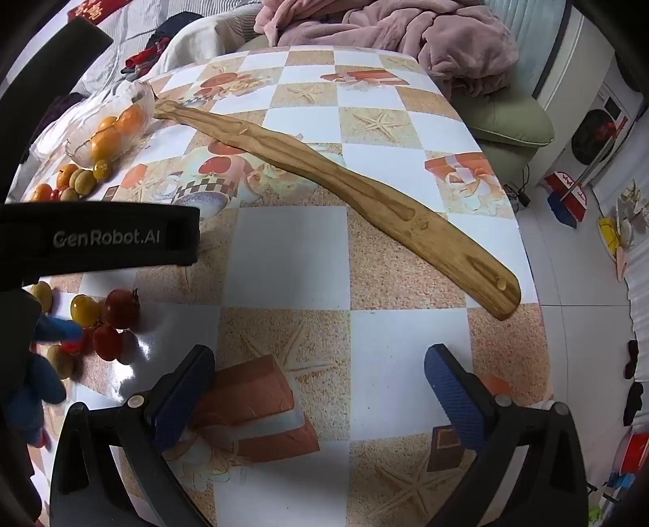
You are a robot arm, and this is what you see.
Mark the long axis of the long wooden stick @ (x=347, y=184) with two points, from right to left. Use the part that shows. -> (x=517, y=306) and (x=155, y=106)
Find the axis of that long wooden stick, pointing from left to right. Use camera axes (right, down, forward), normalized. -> x=0.79, y=0.56, z=-0.26
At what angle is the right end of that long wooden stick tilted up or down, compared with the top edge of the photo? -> 29 degrees down
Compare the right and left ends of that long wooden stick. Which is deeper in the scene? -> the left end
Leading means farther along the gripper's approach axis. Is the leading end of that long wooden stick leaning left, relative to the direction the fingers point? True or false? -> true
